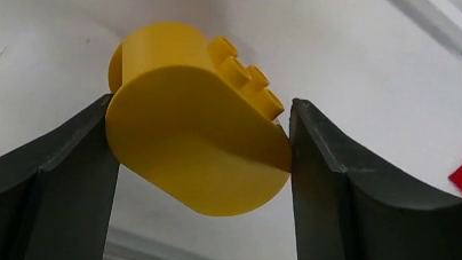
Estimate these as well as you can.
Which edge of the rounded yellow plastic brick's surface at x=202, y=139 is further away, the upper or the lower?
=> the lower edge
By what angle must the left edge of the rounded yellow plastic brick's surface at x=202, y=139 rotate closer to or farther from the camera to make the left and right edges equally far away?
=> turn it 4° farther from the camera
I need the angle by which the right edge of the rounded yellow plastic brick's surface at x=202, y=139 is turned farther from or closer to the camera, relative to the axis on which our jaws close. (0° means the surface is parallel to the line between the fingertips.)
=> 5° farther from the camera
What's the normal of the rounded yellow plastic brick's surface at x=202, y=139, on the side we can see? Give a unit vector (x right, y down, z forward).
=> [0.10, 0.58, -0.81]
